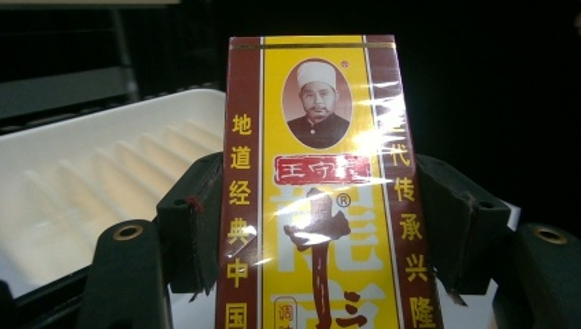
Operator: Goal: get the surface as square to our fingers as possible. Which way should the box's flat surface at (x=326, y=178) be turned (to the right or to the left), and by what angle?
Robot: turn it 3 degrees left
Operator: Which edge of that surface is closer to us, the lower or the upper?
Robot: lower
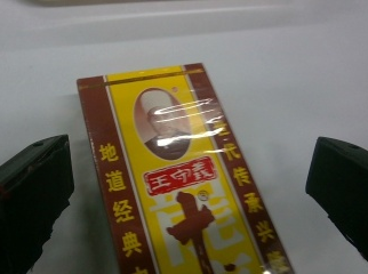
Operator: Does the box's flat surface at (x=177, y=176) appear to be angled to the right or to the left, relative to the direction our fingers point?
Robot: right
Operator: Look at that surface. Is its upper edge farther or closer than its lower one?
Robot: farther
